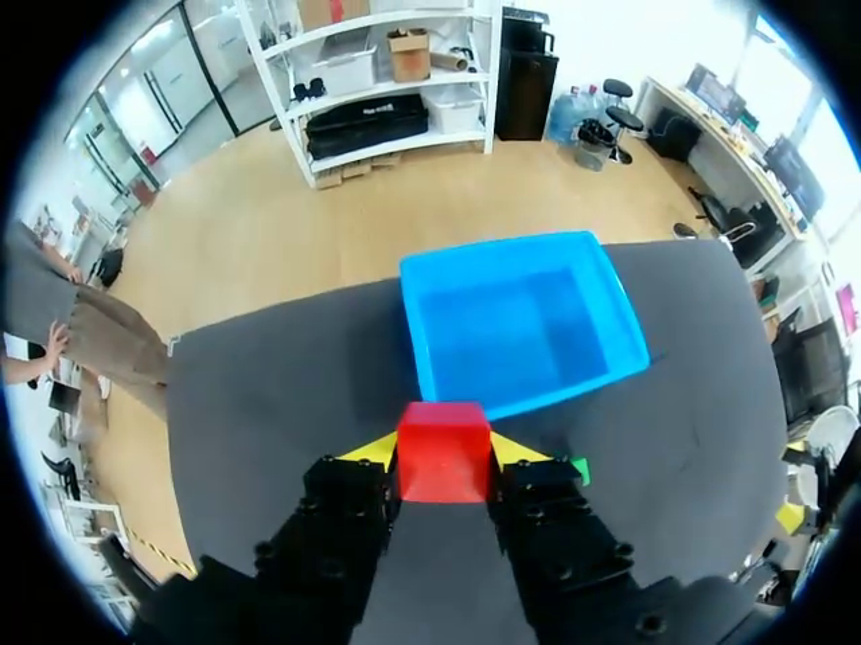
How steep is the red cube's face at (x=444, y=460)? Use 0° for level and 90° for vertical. 16 degrees
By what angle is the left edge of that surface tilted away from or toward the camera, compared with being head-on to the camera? 3 degrees away
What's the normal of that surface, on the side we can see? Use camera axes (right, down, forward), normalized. x=-0.10, y=-0.13, z=-0.99
